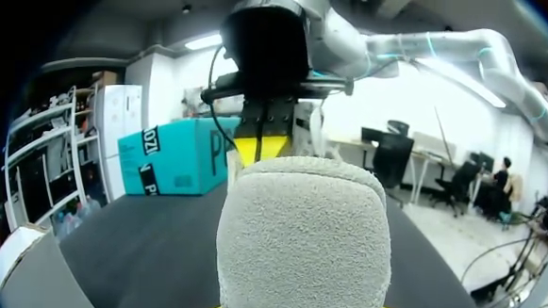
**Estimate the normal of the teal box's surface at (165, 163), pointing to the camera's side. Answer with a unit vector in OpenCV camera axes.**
[-0.21, 0.16, -0.96]

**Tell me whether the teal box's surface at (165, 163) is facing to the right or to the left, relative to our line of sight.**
to the left

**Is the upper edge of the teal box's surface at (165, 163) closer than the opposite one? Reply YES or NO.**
YES

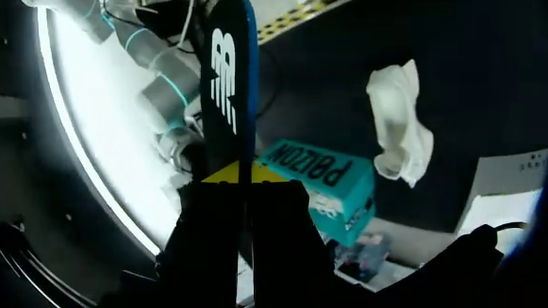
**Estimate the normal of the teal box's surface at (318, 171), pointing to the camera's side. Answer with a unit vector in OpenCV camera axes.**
[-0.34, -0.77, -0.54]

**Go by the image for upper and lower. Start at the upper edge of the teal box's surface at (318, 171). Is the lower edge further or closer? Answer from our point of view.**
closer

